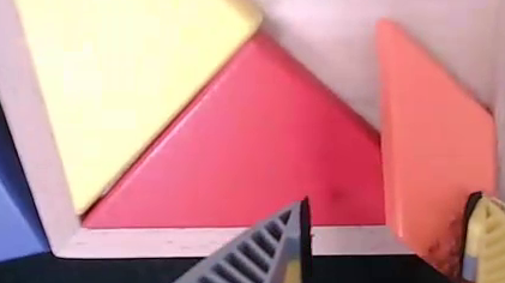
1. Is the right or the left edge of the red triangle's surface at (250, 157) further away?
The left edge.
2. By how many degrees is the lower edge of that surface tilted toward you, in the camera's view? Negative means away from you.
-31
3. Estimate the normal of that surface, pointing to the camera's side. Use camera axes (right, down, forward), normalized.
[-0.18, 0.48, -0.86]
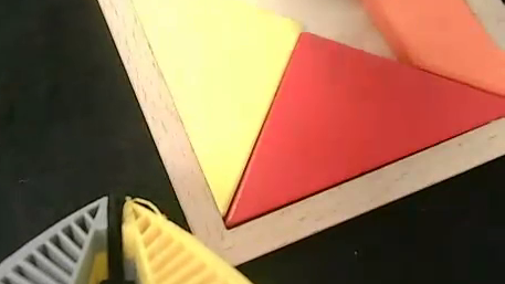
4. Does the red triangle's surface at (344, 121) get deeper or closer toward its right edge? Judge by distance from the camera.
Deeper.
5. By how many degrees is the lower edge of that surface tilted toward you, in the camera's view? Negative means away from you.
19
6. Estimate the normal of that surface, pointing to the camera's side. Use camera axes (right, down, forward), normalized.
[0.14, -0.27, -0.95]
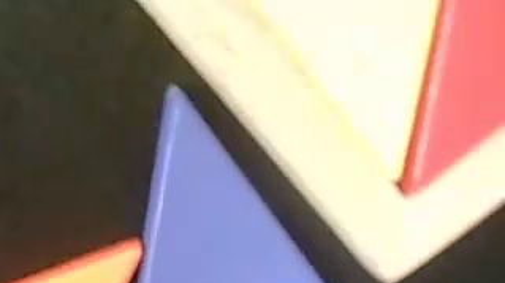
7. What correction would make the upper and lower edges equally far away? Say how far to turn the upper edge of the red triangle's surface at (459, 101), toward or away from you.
0°.
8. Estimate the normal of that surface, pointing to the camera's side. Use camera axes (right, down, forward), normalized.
[0.32, 0.01, -0.95]
